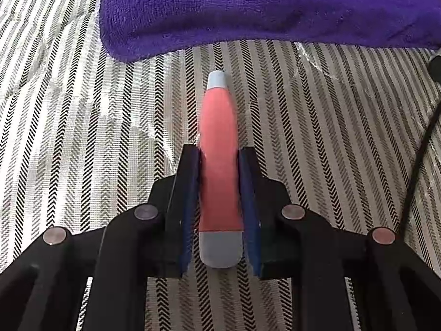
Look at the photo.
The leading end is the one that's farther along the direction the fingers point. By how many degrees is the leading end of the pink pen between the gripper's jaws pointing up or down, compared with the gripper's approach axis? 42° up
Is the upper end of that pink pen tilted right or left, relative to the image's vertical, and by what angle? 1° left
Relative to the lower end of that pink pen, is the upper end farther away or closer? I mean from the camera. farther away
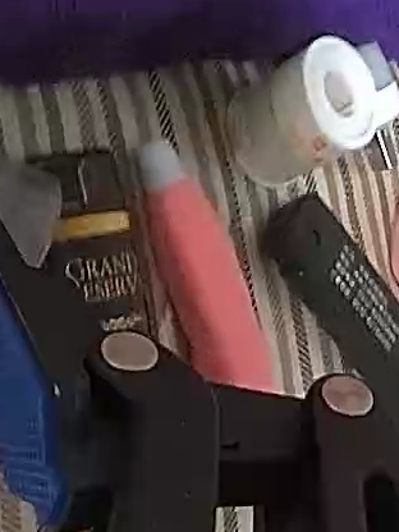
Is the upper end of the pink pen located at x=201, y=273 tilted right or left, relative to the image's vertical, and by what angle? 20° left
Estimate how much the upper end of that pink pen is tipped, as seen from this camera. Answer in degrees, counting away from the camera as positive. -2
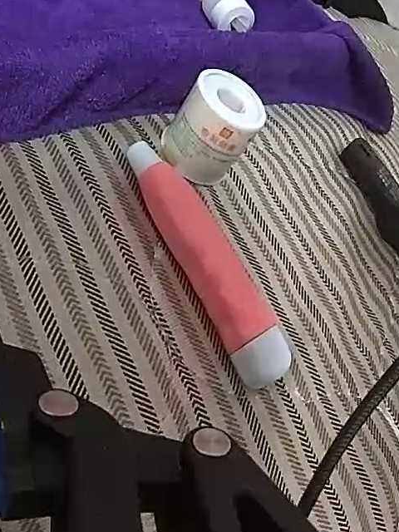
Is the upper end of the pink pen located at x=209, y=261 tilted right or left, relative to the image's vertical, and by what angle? 31° left
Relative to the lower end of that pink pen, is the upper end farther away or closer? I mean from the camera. farther away
